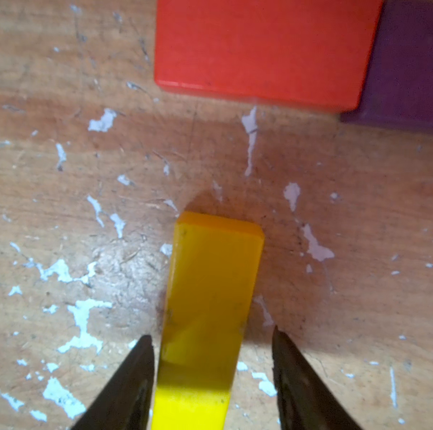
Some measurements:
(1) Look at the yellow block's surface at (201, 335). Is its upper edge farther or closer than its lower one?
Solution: closer
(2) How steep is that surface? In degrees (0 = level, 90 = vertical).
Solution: 3 deg
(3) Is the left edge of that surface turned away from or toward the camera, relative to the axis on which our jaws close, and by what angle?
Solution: 0 deg
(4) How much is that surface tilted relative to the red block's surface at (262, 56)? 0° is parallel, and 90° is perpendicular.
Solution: 1 deg
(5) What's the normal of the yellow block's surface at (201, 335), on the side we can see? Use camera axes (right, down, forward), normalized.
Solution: x=0.01, y=0.25, z=-0.97
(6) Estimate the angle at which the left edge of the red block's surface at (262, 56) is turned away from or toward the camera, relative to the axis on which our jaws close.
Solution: away by 1 deg
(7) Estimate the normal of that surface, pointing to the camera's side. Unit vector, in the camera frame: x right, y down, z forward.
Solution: x=-0.01, y=0.25, z=-0.97
